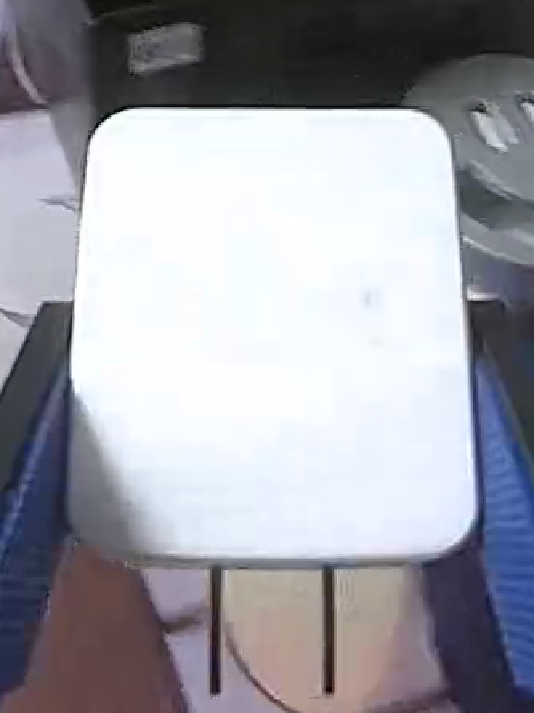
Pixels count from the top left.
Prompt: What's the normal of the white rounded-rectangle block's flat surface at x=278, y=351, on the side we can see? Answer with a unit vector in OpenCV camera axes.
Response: x=0.01, y=-0.22, z=-0.97

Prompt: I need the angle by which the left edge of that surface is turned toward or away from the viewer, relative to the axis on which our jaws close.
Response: 0°.

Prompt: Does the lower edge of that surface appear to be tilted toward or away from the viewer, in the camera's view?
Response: Toward.

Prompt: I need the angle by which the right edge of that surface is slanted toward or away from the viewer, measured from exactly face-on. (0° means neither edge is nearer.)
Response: Away by 1°.

